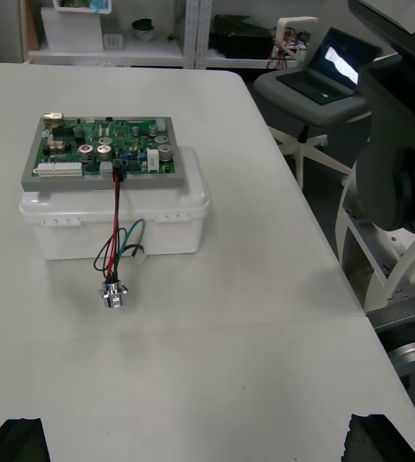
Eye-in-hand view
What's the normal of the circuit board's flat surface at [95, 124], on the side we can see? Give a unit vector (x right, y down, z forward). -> [0.08, -0.73, -0.68]
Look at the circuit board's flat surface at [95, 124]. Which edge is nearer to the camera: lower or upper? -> lower
